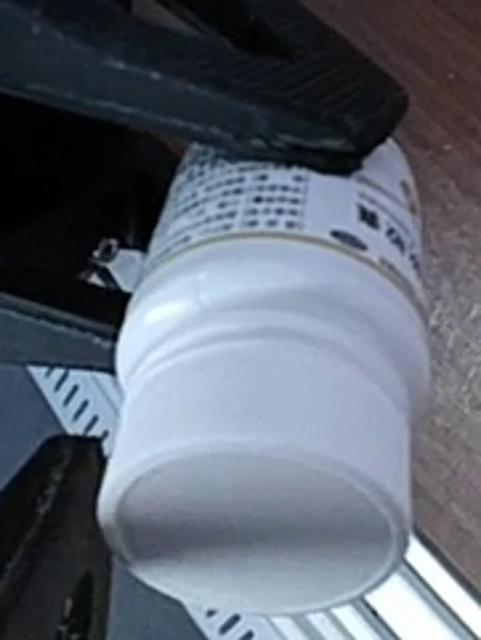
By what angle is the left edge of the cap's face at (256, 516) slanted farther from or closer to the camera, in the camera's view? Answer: farther by 7 degrees
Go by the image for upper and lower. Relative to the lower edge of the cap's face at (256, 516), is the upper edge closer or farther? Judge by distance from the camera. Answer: closer
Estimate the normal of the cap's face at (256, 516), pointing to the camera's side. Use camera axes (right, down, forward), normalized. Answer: [-0.10, 0.58, -0.81]
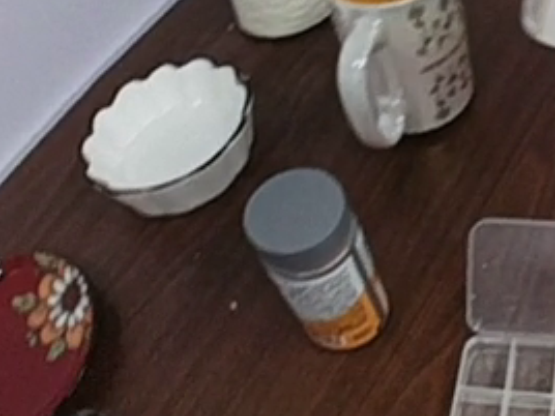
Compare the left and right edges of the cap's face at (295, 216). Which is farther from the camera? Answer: left
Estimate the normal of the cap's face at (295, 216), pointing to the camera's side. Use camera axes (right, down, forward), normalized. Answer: [-0.31, -0.60, -0.74]
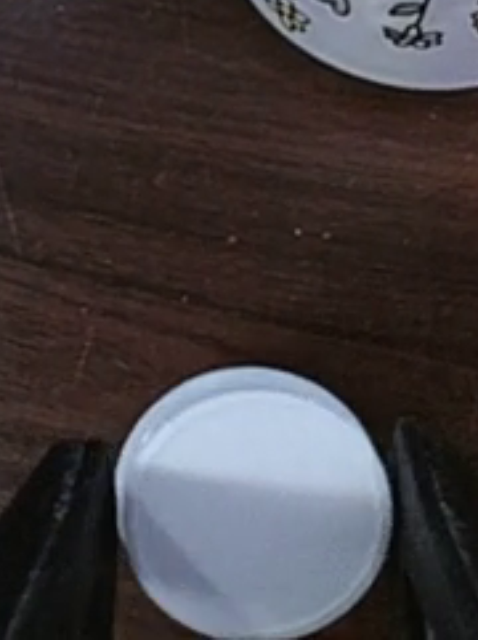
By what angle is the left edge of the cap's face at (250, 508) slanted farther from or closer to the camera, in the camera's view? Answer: farther by 1 degree
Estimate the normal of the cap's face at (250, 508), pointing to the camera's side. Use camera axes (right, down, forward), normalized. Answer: [-0.03, -0.09, -1.00]
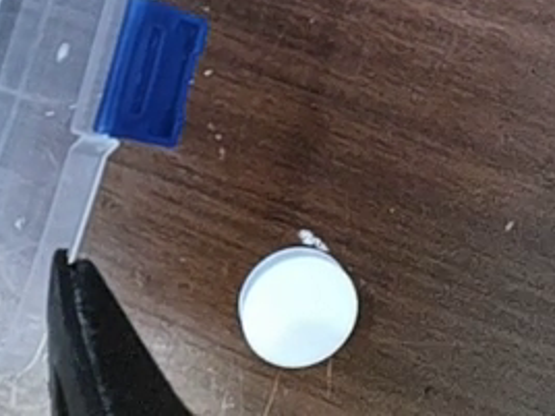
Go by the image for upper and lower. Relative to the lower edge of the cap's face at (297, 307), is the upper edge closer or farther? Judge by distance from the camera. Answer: closer
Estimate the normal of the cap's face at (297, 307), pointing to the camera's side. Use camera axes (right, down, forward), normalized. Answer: [0.07, 0.09, -0.99]
